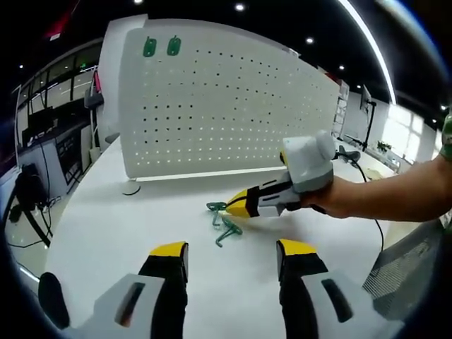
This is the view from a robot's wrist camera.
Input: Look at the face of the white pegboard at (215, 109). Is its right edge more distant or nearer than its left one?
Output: more distant
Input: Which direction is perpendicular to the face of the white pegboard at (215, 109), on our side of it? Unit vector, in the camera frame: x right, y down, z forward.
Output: x=0.34, y=0.47, z=-0.81
